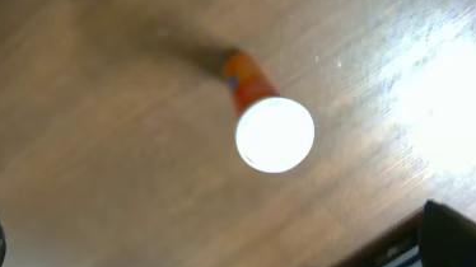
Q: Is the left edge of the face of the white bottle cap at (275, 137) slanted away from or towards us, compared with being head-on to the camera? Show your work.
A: Normal (right, down, forward): [0.07, 0.31, -0.95]
Result: Towards
